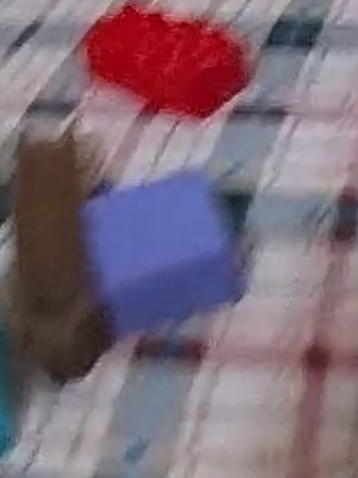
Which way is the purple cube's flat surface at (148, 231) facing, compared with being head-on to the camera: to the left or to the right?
To the left

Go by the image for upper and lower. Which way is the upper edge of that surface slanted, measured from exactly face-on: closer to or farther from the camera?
Farther from the camera

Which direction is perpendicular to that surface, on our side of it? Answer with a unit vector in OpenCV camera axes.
(-0.19, -0.73, -0.66)

